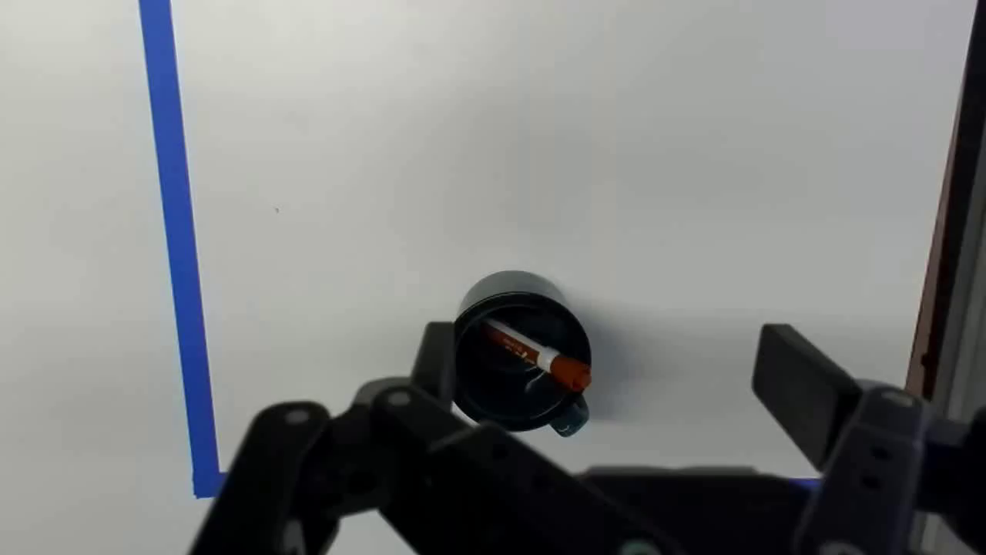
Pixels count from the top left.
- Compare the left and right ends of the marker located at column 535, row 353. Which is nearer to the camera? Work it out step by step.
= Ends: right column 589, row 384; left column 482, row 323
Axis, left to right (right, down, forward): x=0.68, y=0.33, z=-0.65
Result: right
